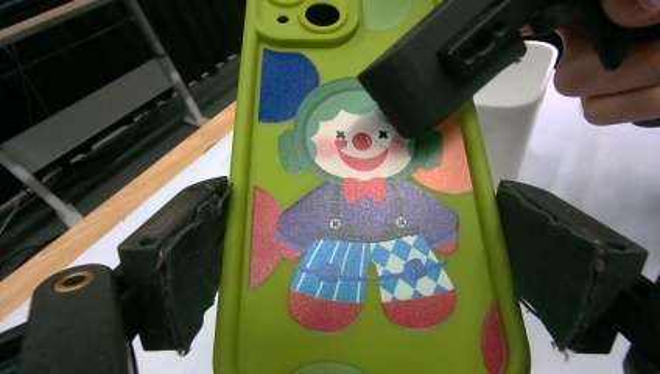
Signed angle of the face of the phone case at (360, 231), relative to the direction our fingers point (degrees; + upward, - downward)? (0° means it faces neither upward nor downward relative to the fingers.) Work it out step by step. Normal (right, down, forward): [0.04, -0.37, -0.93]
Fingers: [0.00, -0.32, 0.95]
Result: 40
